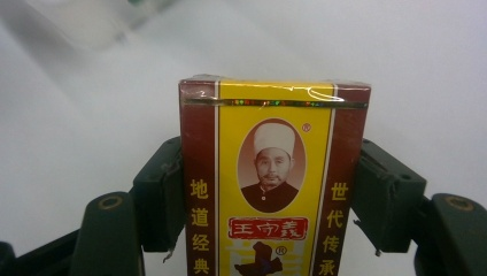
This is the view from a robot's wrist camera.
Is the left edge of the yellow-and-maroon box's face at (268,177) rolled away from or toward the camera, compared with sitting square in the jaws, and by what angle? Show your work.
Normal (right, down, forward): [0.02, 0.25, -0.97]
Line between the fingertips: [1.00, 0.01, 0.01]
Result: 1° toward
